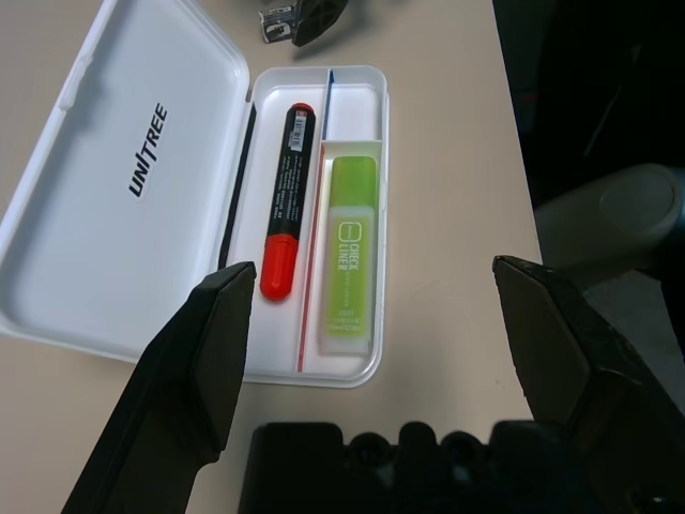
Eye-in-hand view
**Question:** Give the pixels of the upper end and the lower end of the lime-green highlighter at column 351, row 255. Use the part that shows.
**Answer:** column 356, row 156 and column 345, row 354

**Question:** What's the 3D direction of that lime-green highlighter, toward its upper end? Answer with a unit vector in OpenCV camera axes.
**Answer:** (0.06, -0.91, 0.41)

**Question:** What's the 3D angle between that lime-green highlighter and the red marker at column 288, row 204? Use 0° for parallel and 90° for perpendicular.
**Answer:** 1°.

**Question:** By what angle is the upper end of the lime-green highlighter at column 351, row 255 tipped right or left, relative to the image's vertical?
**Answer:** 3° right.

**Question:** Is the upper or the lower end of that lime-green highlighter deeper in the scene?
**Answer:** Upper.

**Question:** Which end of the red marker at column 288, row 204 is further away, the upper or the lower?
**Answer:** Upper.

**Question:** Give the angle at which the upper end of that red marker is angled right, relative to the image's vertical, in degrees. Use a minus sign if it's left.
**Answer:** 8

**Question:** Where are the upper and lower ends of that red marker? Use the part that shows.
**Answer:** column 303, row 103 and column 273, row 300

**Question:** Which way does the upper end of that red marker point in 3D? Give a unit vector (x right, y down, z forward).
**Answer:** (0.08, -0.91, 0.41)

